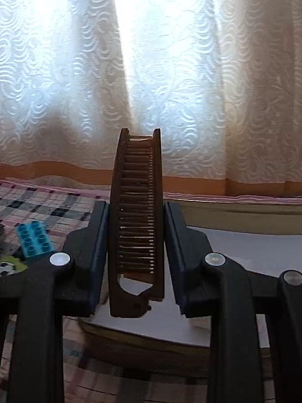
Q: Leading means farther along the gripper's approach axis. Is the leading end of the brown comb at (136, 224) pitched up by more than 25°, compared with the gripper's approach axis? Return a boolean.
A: True
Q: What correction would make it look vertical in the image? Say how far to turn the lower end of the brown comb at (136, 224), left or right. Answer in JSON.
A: {"turn": "right", "degrees": 1}
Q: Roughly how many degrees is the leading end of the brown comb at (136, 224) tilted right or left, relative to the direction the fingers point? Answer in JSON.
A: {"direction": "right", "degrees": 1}
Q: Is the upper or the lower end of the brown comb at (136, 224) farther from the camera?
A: Upper.
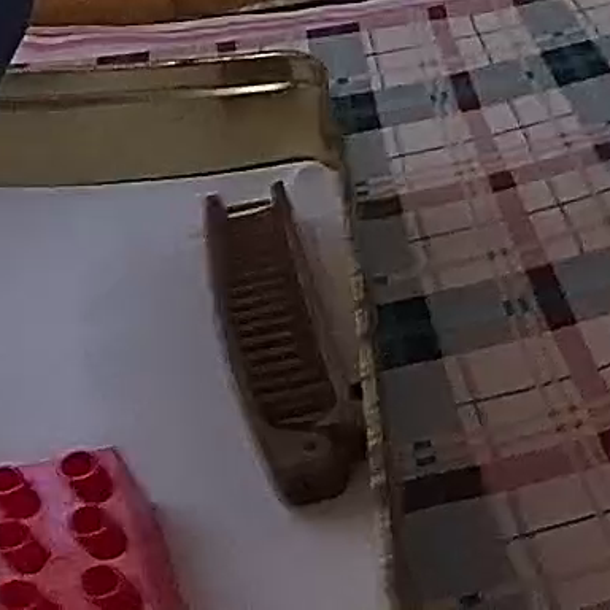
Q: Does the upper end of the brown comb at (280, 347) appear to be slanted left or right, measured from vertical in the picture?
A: Left.
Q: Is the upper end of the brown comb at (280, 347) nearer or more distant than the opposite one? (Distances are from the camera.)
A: More distant.
